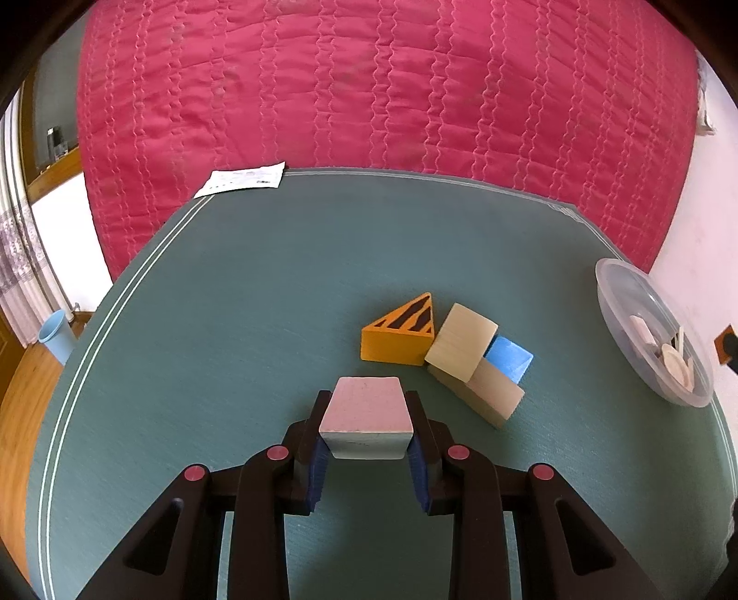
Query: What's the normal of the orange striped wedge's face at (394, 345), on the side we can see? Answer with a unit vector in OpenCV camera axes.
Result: [-0.10, 0.64, -0.76]
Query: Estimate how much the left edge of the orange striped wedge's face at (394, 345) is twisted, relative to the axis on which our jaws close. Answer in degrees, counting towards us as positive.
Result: -5
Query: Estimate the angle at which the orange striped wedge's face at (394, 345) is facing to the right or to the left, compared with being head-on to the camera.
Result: 3 deg to the left
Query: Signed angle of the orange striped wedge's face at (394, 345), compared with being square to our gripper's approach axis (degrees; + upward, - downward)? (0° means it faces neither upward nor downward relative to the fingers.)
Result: -30
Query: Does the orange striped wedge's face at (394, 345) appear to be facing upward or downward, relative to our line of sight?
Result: downward
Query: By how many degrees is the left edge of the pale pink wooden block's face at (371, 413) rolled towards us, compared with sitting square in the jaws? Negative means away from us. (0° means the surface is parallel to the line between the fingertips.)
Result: 1
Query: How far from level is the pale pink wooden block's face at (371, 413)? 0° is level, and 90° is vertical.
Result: 32 deg
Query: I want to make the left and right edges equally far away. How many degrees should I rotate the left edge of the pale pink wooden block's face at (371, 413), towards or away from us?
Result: turn it 3 deg away from us
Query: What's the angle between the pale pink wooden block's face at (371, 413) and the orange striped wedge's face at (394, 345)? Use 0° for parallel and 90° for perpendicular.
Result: 60 deg
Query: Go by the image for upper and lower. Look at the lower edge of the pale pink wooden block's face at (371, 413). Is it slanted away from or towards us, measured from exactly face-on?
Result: towards us
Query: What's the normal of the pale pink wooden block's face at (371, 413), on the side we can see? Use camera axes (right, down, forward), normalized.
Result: [0.03, -0.98, -0.18]
